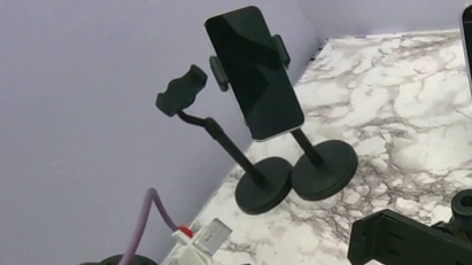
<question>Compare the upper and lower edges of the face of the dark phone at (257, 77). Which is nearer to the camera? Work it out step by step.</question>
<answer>Normal (right, down, forward): (0.04, -0.21, -0.98)
Result: Lower</answer>
